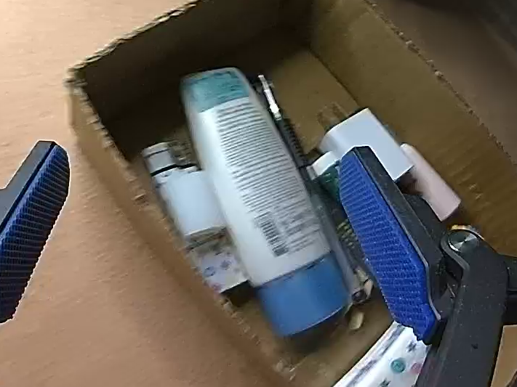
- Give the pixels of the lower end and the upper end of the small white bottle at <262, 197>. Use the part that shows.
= <317, 325> and <206, 68>
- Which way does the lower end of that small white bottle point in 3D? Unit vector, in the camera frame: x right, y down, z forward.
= (0.39, 0.91, -0.12)
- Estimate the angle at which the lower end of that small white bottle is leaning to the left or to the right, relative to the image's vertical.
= 24 degrees right
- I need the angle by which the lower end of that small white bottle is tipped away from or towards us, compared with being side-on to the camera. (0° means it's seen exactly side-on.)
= 7 degrees towards
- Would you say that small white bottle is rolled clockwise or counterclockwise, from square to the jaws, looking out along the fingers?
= CCW
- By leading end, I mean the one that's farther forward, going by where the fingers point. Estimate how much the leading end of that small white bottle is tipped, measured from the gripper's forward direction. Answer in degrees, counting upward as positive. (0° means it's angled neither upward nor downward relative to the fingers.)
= 43
